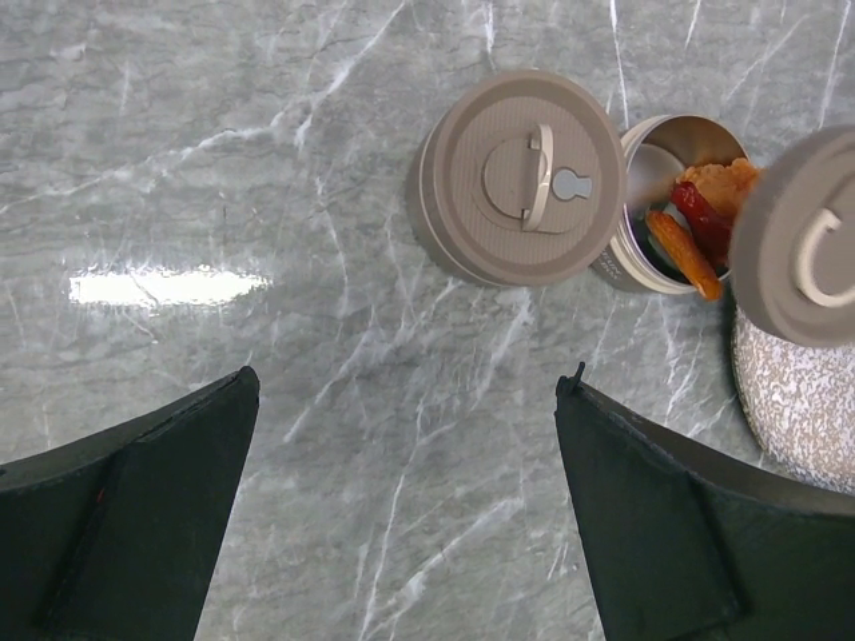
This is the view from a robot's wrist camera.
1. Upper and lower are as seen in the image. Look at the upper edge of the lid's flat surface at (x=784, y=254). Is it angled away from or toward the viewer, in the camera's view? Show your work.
Normal (right, down, forward): [0.24, 0.24, -0.94]
Result: Toward.
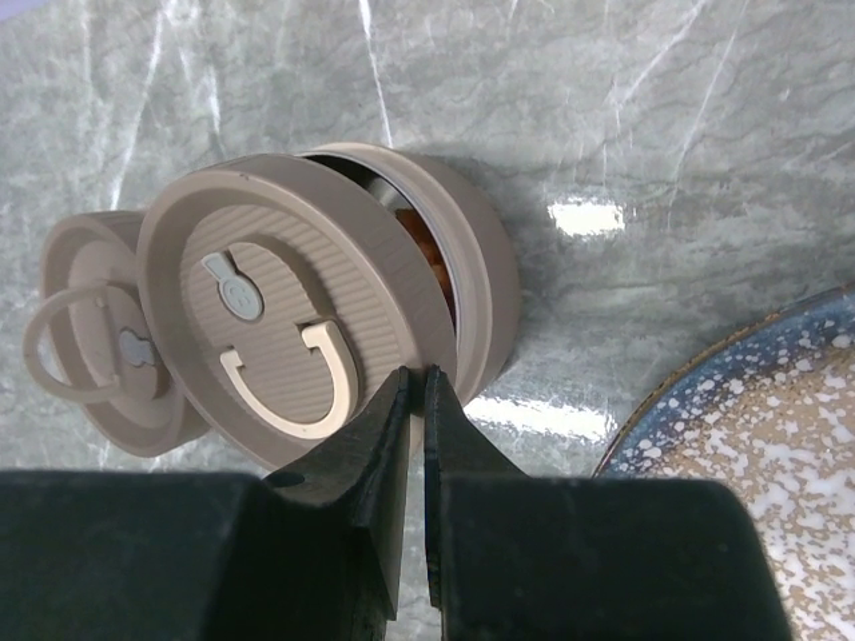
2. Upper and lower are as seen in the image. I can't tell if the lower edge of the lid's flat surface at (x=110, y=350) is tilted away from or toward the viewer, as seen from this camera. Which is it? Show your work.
Normal (right, down, forward): [-0.57, 0.29, -0.77]
Result: Away.
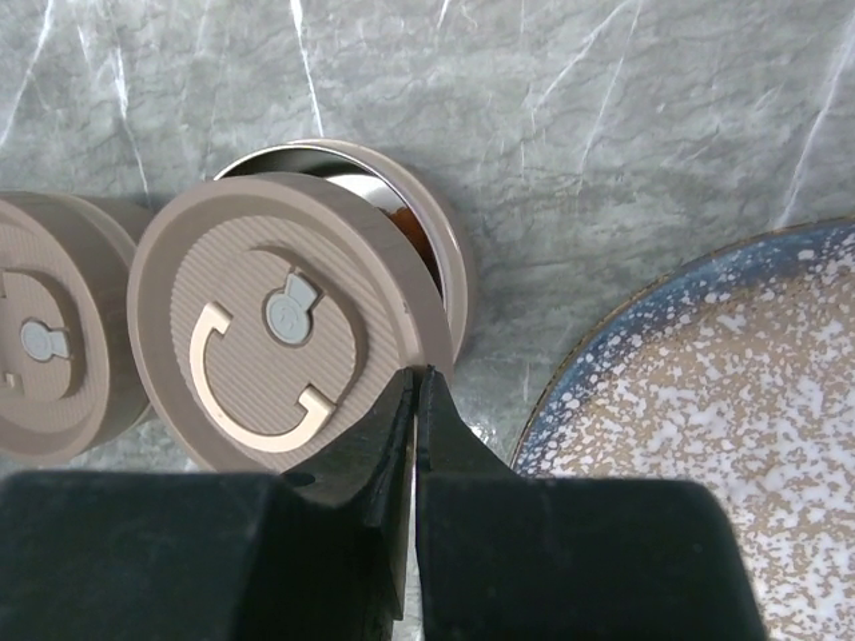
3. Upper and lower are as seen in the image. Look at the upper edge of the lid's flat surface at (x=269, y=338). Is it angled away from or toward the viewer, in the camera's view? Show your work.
Normal (right, down, forward): [-0.42, 0.26, -0.87]
Result: Toward.
